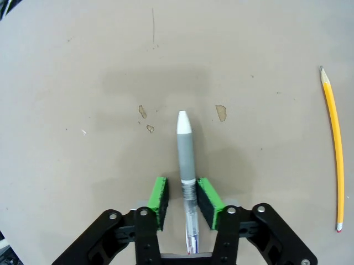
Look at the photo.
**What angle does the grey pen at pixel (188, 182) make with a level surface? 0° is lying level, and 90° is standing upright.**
0°

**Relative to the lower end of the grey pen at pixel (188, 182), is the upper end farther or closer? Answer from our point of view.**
closer

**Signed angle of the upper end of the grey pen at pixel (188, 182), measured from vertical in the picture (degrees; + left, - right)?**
5

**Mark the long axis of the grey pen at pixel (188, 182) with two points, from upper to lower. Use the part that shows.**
(182, 111) and (194, 253)

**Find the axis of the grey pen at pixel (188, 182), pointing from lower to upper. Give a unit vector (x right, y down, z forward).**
(-0.10, -0.98, -0.18)

